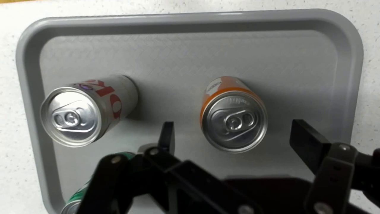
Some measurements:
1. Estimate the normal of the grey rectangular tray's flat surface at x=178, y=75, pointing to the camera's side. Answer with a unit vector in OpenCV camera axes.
(-0.08, 0.24, -0.97)
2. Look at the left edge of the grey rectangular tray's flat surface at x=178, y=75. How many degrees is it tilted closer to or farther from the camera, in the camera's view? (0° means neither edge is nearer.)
8° farther from the camera
